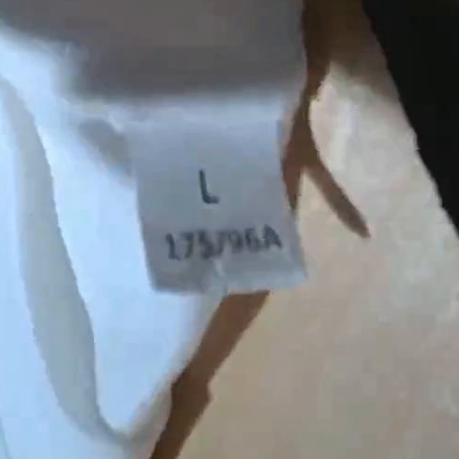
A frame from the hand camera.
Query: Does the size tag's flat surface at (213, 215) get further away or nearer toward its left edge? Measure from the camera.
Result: Nearer
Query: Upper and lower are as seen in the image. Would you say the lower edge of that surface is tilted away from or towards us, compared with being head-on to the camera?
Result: Towards us
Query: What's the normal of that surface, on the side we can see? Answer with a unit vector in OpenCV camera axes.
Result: (0.25, -0.15, -0.96)
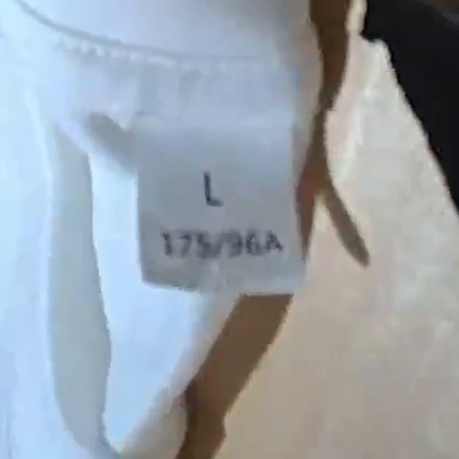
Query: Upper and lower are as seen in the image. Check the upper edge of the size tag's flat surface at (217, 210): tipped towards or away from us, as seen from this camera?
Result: Away from us
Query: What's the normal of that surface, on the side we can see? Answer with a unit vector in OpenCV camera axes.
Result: (0.08, -0.27, -0.96)
